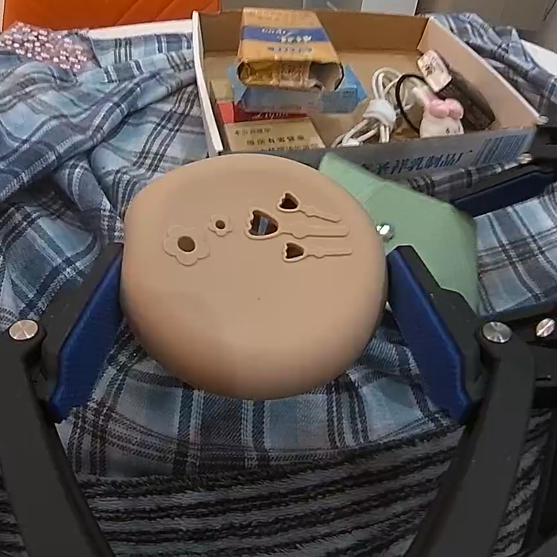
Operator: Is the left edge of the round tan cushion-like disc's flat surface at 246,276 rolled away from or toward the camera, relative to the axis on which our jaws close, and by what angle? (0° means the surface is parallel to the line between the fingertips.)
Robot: 5° toward
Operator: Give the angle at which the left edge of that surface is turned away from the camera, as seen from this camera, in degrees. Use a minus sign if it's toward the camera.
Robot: -5
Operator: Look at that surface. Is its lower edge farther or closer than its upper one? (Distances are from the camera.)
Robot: closer
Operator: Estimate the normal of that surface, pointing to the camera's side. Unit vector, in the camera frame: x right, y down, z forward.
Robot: (0.14, -0.46, -0.88)
